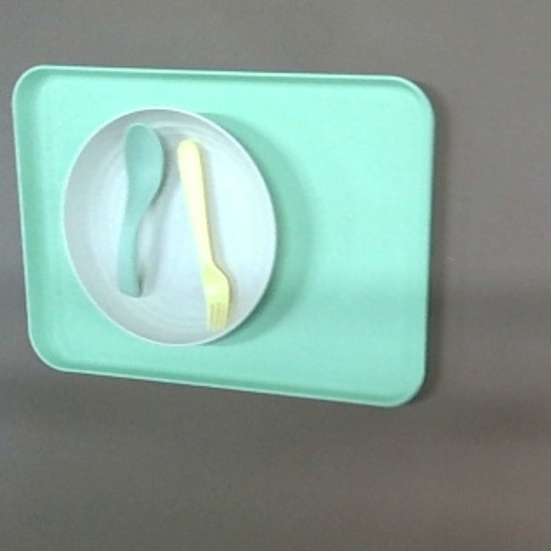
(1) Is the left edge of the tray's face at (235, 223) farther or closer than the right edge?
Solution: farther
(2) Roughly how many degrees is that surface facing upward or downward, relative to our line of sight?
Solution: 0 degrees
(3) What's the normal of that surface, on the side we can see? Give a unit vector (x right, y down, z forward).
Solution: x=-0.52, y=0.06, z=-0.85
